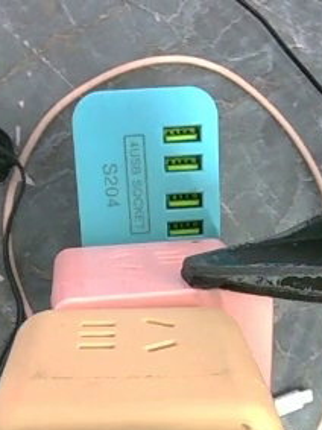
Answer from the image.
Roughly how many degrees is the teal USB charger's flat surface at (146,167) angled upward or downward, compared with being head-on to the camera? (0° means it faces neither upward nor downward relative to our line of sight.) Down by 4°.
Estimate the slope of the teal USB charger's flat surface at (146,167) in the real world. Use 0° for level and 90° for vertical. 20°.
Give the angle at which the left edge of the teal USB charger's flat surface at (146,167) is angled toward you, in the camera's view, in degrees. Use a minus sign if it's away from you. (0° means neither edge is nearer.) 4
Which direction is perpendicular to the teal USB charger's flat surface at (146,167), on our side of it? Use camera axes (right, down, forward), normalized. (0.10, 0.13, -0.99)
